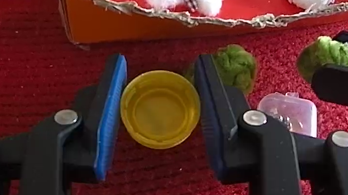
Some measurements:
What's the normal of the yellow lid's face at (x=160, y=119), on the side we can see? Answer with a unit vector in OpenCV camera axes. [0.05, -0.14, -0.99]
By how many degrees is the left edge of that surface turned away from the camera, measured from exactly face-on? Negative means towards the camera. 0
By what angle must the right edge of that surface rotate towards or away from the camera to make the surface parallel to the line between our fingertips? Turn it 1° away from the camera.
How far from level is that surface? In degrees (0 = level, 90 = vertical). 16°.
